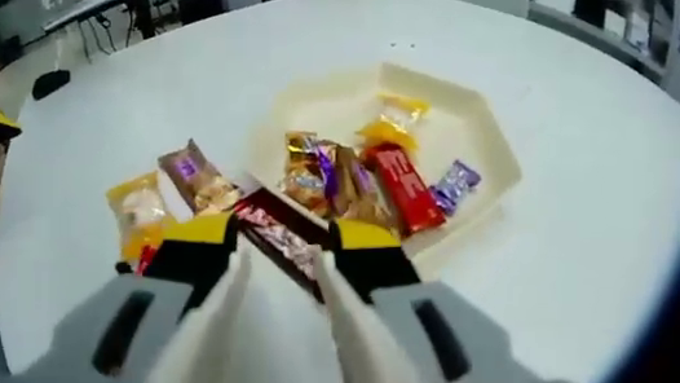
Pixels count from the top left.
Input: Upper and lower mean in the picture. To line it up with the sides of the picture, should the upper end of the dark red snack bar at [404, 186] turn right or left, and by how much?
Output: turn it right by 31 deg
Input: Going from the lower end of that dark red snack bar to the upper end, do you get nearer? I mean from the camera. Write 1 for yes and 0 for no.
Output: 0
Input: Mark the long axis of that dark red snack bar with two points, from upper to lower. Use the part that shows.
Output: [377, 142] and [430, 231]
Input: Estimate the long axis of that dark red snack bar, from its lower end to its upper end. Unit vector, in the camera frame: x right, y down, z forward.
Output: (-0.30, -0.76, 0.58)
